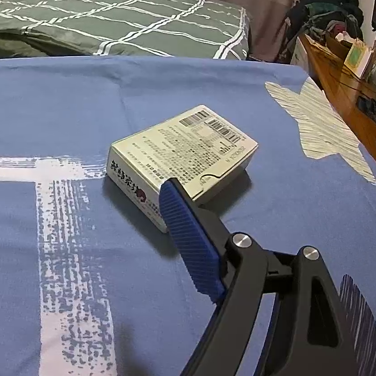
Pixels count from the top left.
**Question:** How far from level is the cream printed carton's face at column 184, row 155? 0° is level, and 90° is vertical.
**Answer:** 1 deg

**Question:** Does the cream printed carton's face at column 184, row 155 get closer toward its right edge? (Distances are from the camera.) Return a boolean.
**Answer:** false

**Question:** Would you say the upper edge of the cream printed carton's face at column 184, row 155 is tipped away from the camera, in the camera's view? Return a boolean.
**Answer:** true

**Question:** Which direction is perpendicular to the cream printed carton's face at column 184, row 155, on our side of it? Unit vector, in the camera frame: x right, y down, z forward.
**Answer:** x=0.30, y=-0.65, z=-0.70

